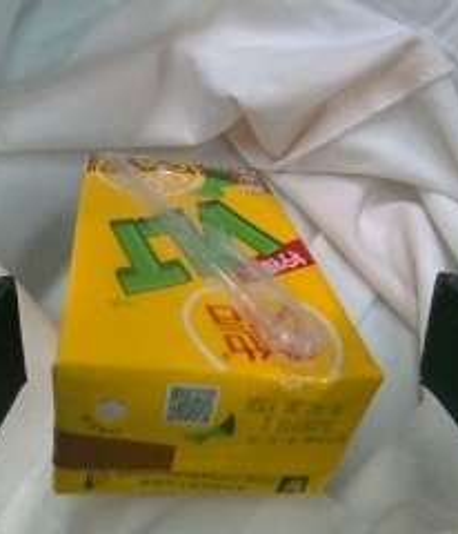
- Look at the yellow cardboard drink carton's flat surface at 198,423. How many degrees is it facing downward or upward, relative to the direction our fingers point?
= Downward by 11 degrees
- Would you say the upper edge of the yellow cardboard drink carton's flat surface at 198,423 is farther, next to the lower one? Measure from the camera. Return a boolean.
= False
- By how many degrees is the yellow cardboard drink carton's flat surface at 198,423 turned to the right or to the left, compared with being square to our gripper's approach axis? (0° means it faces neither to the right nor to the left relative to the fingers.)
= To the right by 3 degrees
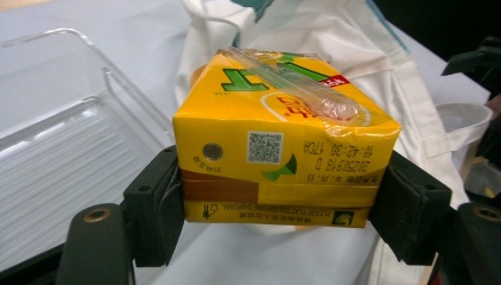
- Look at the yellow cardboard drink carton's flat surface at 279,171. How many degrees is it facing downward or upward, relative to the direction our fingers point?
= Downward by 10 degrees
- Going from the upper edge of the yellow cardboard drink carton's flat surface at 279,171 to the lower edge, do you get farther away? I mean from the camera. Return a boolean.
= True
